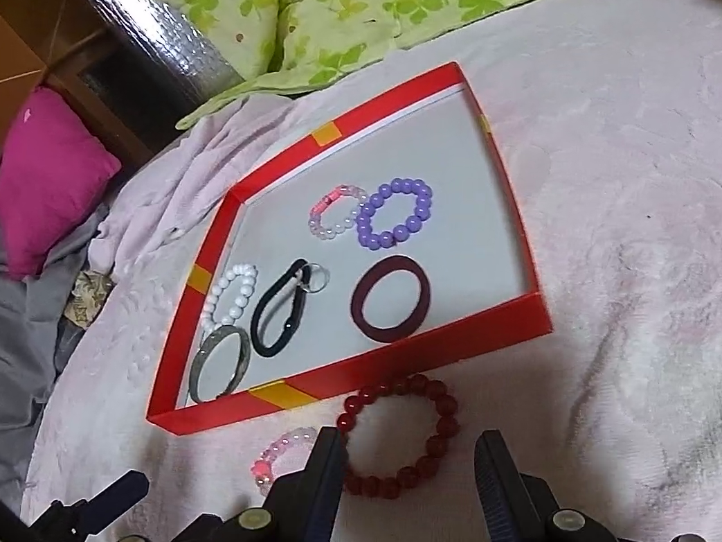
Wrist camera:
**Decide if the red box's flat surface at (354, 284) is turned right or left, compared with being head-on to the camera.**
left

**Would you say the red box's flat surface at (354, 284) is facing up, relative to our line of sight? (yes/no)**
yes

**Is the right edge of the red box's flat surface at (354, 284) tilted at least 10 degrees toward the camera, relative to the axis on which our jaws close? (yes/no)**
yes

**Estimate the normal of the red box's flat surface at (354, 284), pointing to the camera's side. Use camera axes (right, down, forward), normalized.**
x=-0.54, y=-0.59, z=-0.60

